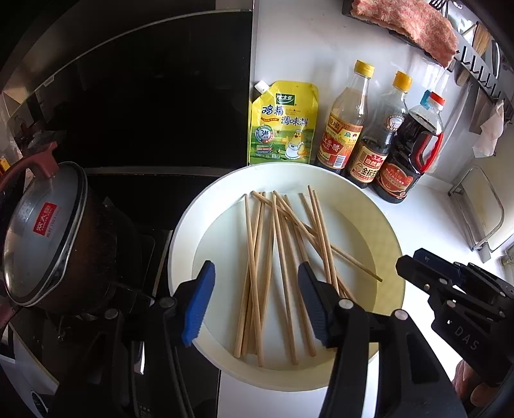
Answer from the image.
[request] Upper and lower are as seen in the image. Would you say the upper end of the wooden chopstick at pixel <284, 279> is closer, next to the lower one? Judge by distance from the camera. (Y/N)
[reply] N
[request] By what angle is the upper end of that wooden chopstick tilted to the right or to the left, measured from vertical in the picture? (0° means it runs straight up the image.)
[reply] To the left by 7 deg.
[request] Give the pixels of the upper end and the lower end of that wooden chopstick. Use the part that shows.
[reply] <272, 191> and <294, 365>
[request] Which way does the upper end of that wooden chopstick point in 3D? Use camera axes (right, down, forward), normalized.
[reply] (-0.07, -0.83, 0.56)
